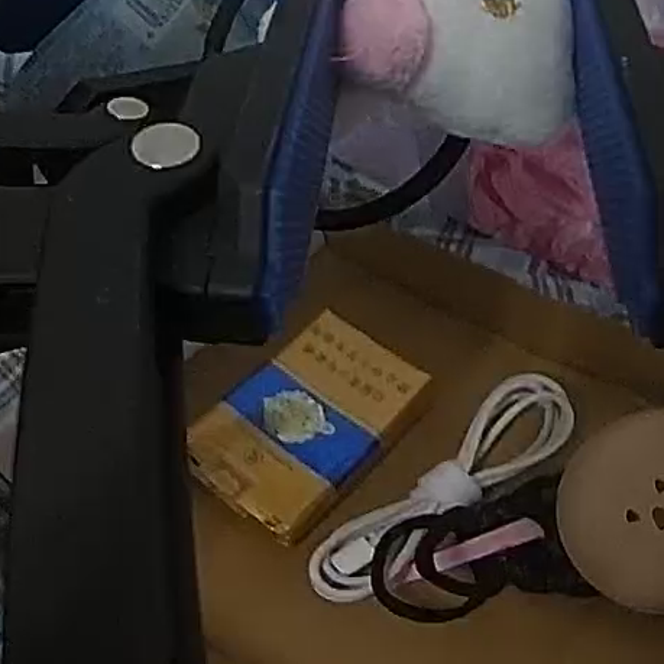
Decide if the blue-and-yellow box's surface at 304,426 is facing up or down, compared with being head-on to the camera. up
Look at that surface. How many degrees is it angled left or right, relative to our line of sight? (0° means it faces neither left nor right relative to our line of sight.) 6° left
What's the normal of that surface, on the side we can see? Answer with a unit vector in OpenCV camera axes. (-0.07, -0.47, -0.88)
